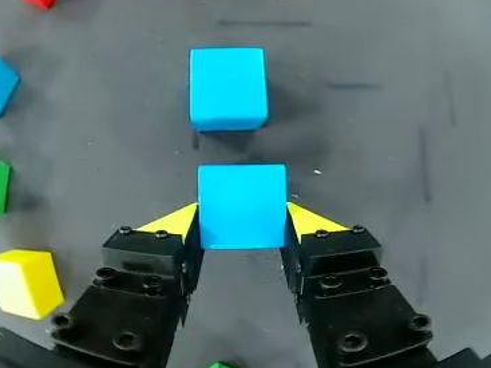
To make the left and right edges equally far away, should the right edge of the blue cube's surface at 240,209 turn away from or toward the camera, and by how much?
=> 0 degrees
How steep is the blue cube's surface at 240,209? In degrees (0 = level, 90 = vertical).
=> 6 degrees
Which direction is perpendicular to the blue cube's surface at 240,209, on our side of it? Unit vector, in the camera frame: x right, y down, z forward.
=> (0.02, -0.03, -1.00)
